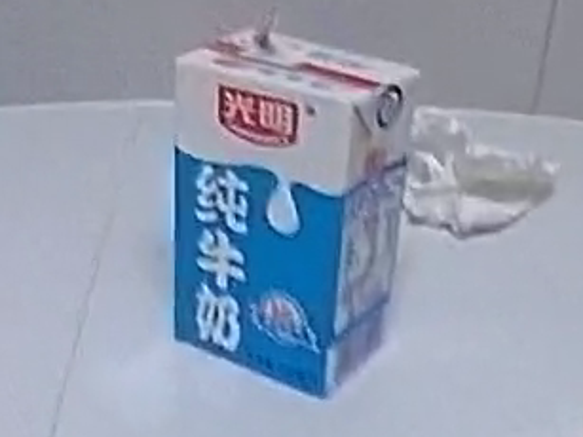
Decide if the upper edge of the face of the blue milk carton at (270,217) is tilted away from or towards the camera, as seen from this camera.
towards
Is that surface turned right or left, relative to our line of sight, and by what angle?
left by 37°
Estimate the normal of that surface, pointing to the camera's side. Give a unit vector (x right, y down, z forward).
(-0.55, 0.35, -0.75)
